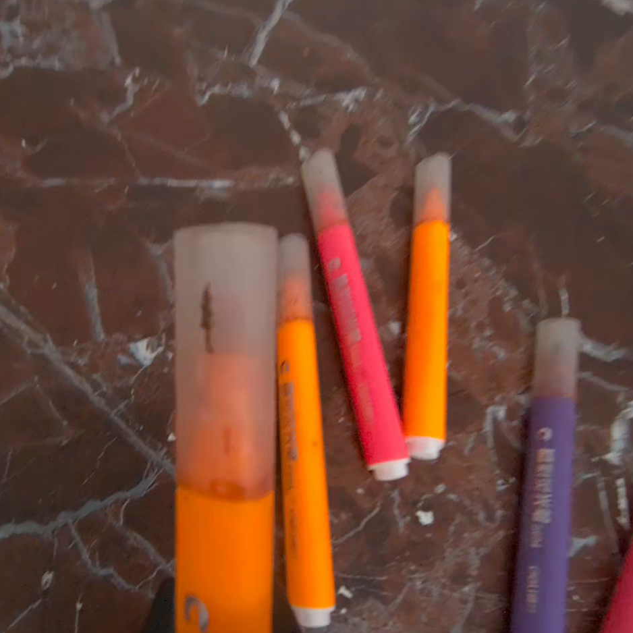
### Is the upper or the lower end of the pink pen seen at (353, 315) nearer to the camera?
the lower end

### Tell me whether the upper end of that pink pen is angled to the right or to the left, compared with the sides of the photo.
left

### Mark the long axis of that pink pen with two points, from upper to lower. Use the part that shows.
(313, 153) and (394, 479)

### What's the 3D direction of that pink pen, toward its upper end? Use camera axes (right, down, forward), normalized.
(-0.22, -0.92, 0.33)

